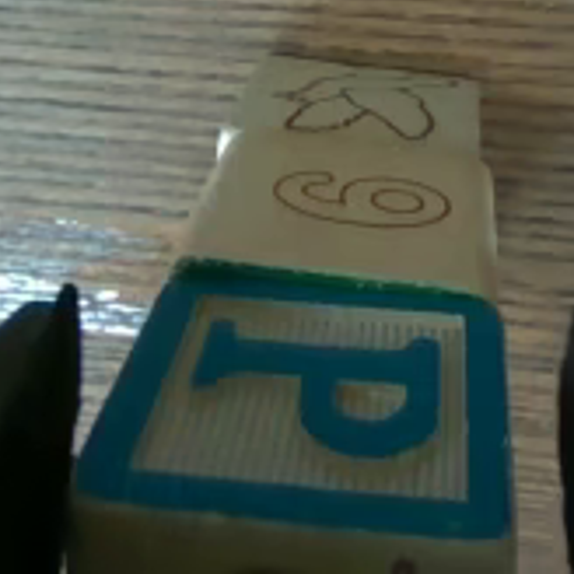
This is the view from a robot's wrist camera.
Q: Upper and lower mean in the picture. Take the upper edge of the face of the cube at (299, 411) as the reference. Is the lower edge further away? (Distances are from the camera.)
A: no
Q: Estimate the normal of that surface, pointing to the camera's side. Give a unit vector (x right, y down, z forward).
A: (0.04, -0.84, -0.54)
